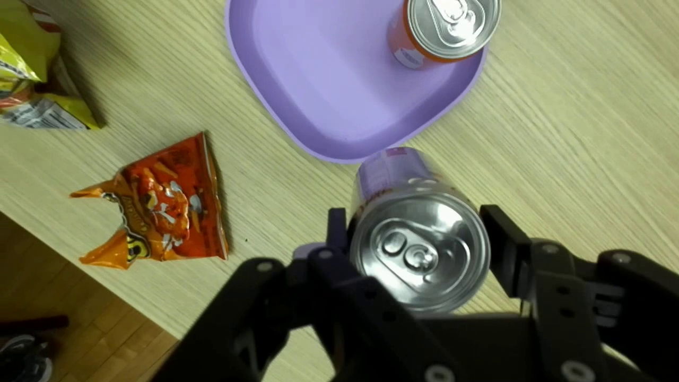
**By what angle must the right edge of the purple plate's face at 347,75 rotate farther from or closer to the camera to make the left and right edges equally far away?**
Turn it 1 deg farther from the camera.

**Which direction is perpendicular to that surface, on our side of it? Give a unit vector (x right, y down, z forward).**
x=-0.04, y=0.24, z=-0.97

